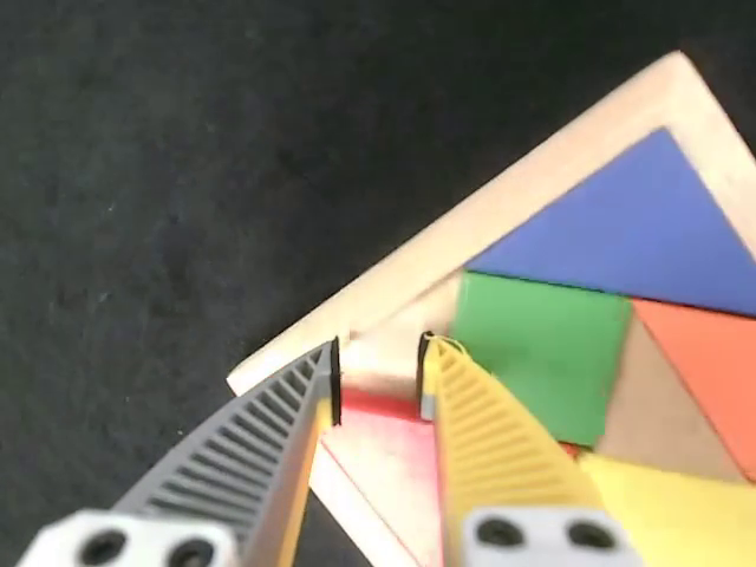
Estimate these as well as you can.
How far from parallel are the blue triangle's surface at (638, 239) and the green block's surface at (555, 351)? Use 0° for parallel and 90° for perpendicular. 2°
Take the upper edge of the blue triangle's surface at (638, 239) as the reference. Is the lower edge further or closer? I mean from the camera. further
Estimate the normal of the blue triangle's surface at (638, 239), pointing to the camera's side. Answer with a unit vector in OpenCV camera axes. [-0.08, 0.23, -0.97]
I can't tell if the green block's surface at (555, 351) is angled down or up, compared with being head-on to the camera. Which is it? down
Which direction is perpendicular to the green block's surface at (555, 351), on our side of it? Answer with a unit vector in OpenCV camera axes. [-0.08, 0.20, -0.98]
